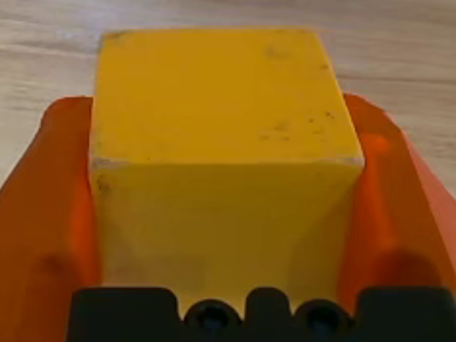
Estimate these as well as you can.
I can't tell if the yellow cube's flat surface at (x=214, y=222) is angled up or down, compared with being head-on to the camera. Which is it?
Down
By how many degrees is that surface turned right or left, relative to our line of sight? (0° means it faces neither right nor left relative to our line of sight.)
Right by 3 degrees
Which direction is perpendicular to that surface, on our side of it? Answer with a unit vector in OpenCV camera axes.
x=0.06, y=0.62, z=-0.78
